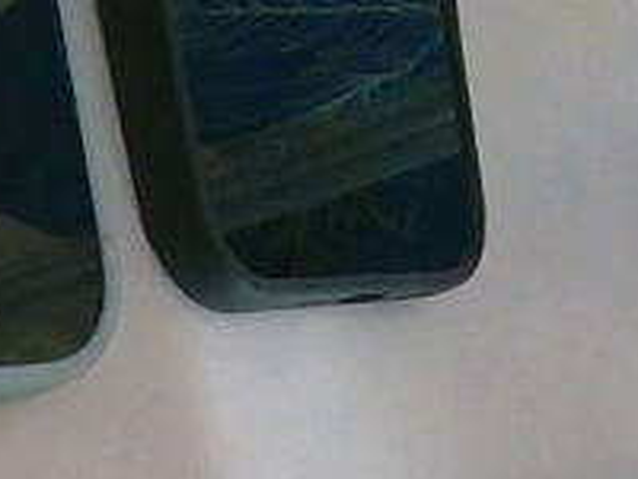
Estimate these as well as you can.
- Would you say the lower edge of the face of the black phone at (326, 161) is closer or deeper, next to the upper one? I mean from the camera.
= Closer
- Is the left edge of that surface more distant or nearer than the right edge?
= Nearer
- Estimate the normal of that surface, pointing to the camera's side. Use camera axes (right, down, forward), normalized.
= x=0.80, y=-0.26, z=-0.55
